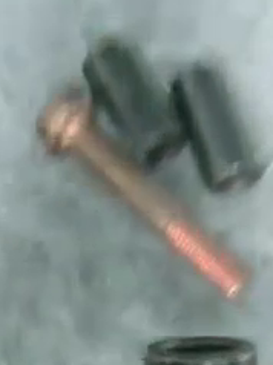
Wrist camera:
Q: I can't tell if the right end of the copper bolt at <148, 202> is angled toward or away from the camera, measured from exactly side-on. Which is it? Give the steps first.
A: Ends: right <242, 289>; left <46, 107>
Axis, left to right (right, down, forward): [0.71, 0.65, -0.27]
Result: Toward
